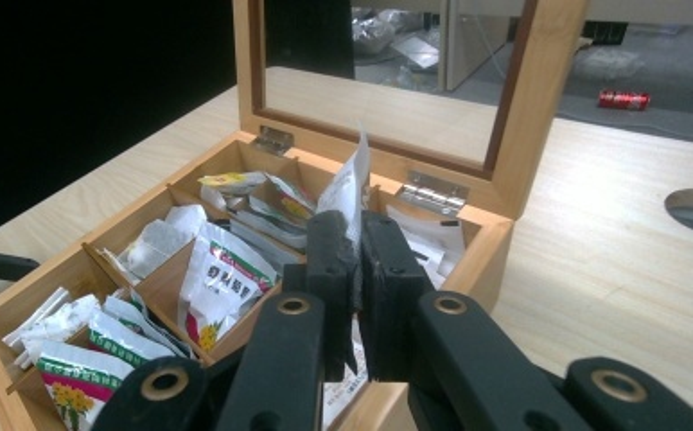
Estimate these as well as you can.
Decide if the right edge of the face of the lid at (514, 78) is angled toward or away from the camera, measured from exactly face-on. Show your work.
Normal (right, down, forward): x=-0.60, y=0.33, z=-0.73
Result: Toward the camera.
